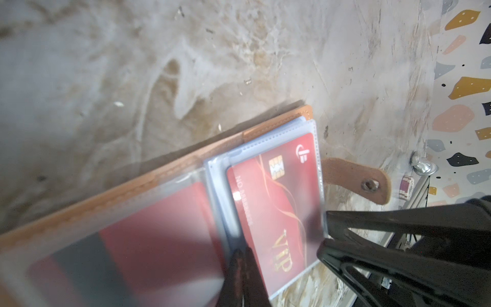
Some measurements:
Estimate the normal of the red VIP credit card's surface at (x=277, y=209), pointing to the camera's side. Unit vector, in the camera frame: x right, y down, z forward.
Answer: (0.49, 0.14, -0.86)
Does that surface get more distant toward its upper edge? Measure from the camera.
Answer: no
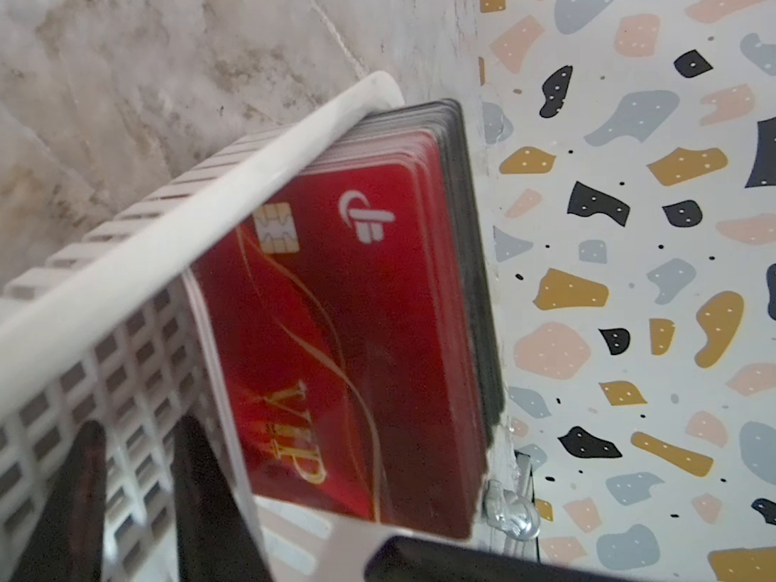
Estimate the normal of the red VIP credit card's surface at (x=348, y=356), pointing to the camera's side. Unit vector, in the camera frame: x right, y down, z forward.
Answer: (-0.10, 0.51, -0.86)
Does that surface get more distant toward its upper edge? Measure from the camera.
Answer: no
